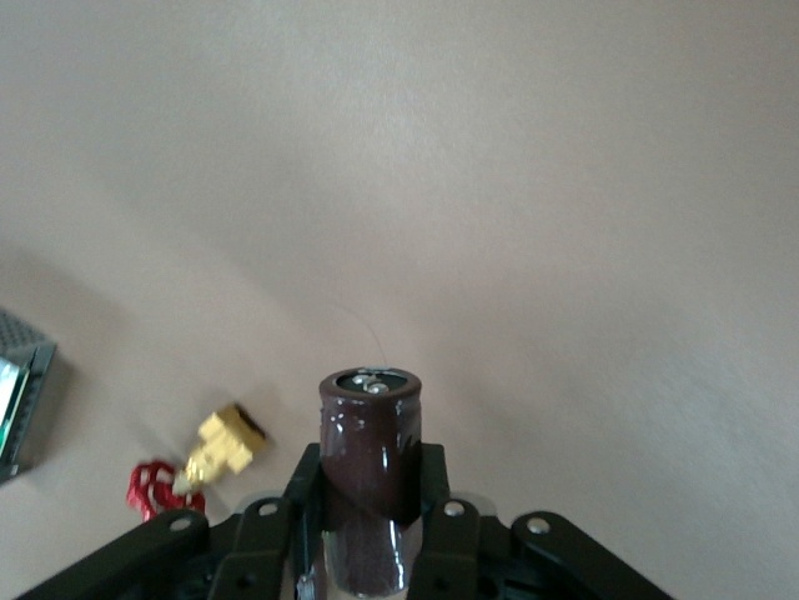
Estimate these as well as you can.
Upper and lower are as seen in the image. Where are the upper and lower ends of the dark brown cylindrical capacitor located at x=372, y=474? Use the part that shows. x=370, y=368 and x=374, y=595
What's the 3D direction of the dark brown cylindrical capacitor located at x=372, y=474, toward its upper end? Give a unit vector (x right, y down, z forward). [-0.01, -0.99, -0.12]
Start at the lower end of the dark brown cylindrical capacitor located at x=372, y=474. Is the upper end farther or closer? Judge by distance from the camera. Closer
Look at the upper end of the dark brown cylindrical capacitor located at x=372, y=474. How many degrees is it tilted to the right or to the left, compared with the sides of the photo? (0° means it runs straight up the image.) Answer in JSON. {"direction": "left", "degrees": 1}
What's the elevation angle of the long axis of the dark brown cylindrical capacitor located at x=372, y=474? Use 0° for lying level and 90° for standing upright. 2°
